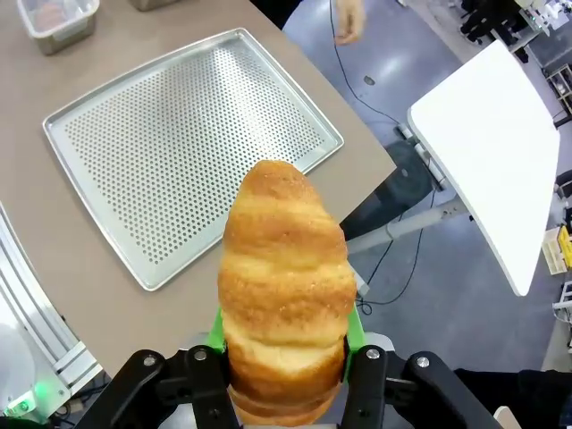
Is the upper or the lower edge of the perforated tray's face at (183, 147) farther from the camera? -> Upper
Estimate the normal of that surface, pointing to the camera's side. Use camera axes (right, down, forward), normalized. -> [0.37, -0.28, -0.89]
